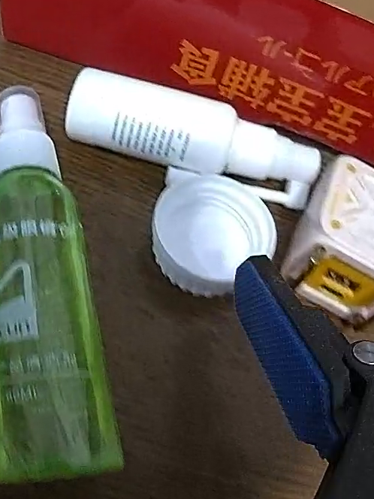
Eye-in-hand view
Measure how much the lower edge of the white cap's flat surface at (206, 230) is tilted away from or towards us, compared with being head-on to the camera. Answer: 29° towards
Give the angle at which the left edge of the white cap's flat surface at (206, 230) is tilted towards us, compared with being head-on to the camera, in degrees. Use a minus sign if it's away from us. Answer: 17
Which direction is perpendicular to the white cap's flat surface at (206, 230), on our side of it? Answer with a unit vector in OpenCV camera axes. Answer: x=0.23, y=-0.42, z=-0.88
